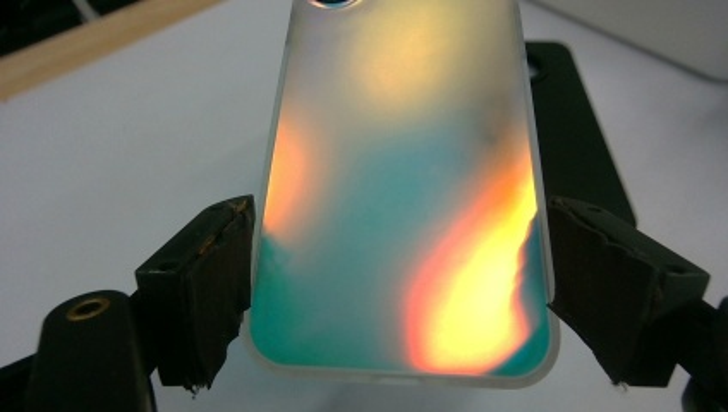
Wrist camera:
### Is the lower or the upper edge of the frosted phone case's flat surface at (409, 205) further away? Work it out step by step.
Normal (right, down, forward): [-0.08, -0.31, -0.95]
Result: The upper edge.

